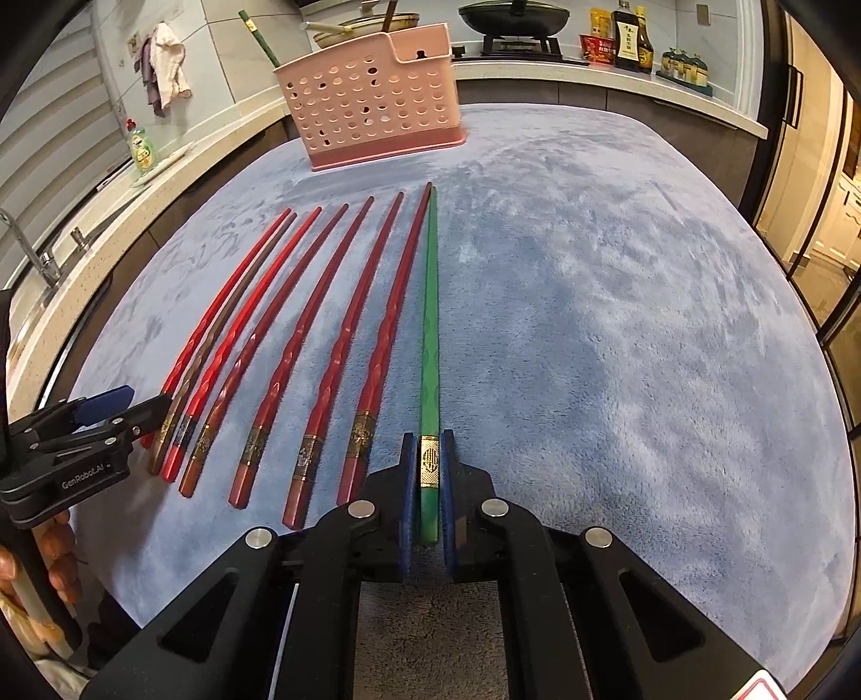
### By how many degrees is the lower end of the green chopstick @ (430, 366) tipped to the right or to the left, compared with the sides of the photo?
Left by 1°

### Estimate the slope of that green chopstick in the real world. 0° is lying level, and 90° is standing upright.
2°

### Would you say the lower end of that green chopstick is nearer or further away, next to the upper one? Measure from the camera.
Nearer

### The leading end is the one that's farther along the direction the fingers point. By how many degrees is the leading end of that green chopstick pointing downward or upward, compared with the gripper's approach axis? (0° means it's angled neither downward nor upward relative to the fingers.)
Up by 39°

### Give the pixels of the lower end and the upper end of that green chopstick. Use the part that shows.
(428, 544) and (433, 187)

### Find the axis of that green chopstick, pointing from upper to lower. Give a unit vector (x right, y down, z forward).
x=-0.01, y=0.78, z=-0.62

